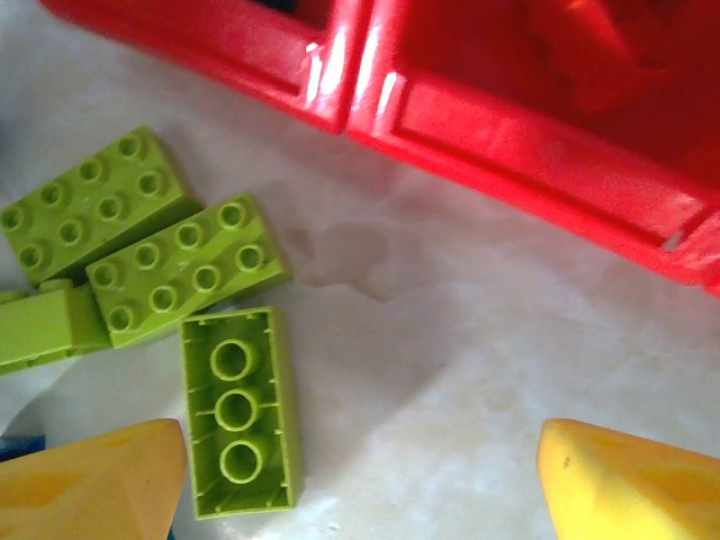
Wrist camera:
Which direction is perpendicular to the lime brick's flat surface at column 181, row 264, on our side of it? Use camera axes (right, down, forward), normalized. (-0.04, -0.14, -0.99)
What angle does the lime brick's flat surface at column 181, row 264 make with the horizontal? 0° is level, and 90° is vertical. 1 degree.
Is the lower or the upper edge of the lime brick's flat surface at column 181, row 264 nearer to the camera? Lower.
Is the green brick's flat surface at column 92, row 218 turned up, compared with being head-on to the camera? Yes.
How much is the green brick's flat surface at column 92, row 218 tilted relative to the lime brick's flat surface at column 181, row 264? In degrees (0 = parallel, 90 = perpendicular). 1 degree.
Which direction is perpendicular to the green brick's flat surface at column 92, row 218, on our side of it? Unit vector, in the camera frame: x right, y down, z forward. (-0.06, -0.15, -0.99)
